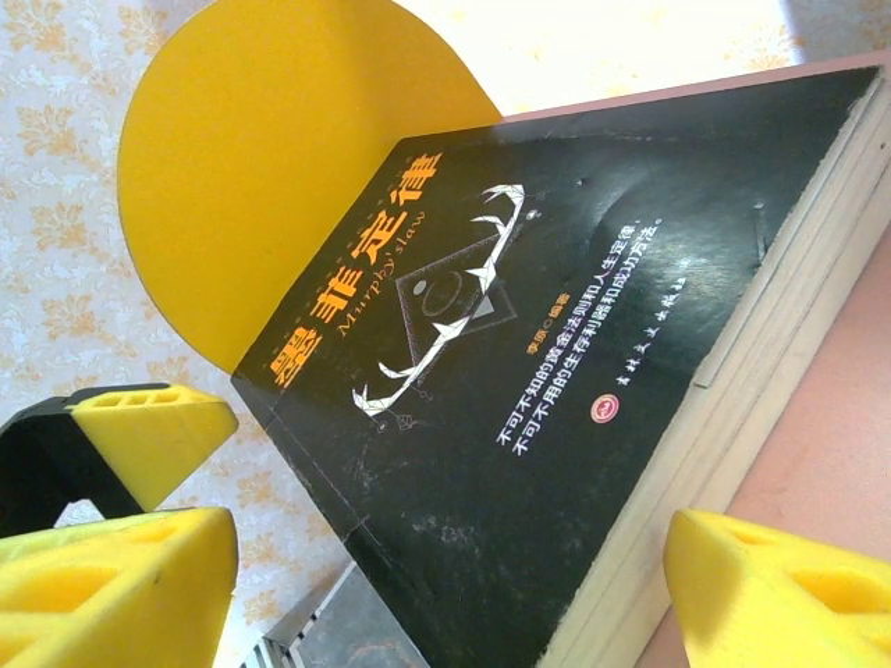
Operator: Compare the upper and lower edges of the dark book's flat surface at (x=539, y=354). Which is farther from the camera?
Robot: Upper
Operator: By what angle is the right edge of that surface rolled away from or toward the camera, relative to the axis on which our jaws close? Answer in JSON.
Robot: {"direction": "toward", "degrees": 40}
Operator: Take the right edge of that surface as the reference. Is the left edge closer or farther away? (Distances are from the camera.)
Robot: Farther away
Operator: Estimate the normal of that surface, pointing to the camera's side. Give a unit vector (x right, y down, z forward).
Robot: [-0.65, -0.52, -0.55]
